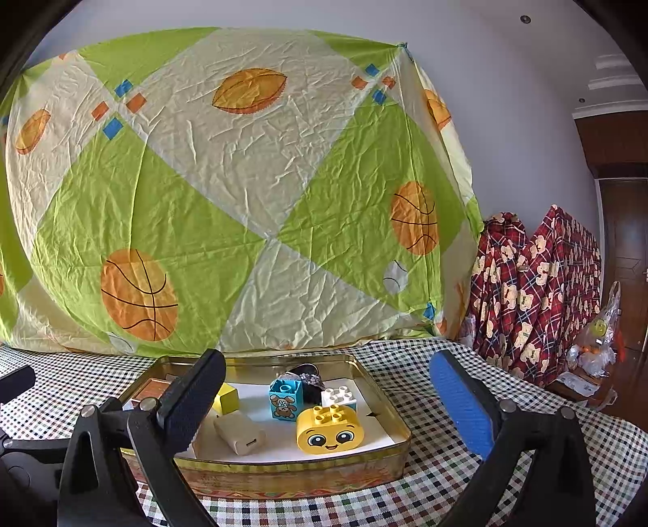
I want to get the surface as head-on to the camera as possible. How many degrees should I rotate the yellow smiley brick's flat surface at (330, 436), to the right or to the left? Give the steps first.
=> Normal (right, down, forward): [0.10, 0.01, -0.99]
Result: Turn it 10° left
